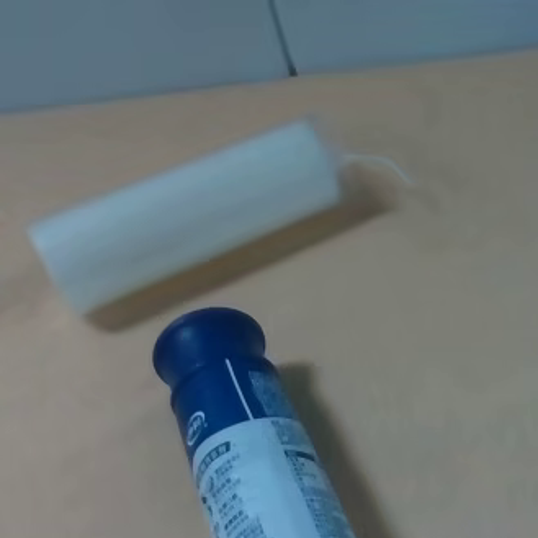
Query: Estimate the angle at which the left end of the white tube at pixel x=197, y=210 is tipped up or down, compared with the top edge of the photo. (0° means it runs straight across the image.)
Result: 22° down
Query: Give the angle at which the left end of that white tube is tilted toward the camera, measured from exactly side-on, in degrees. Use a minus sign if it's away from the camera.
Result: 3
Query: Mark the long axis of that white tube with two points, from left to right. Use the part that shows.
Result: x=48, y=272 and x=337, y=153
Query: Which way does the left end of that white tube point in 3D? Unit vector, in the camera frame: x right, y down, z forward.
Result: (-0.90, 0.42, -0.09)
